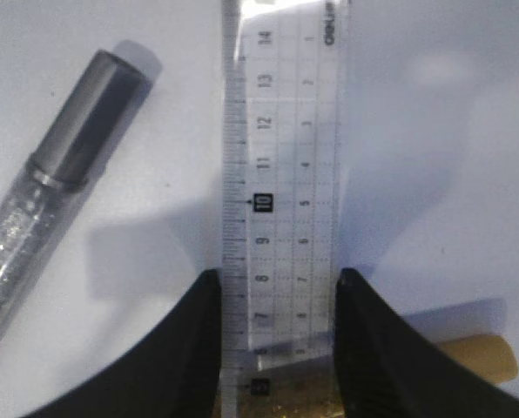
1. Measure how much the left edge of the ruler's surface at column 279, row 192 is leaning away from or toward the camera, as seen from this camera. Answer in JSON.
{"direction": "toward", "degrees": 3}
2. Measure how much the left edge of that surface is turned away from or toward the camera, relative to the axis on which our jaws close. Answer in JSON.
{"direction": "toward", "degrees": 1}
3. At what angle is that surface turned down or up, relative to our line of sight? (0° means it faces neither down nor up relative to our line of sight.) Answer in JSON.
{"direction": "down", "degrees": 12}
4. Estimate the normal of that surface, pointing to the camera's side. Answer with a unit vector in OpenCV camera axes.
[0.00, 0.25, -0.97]
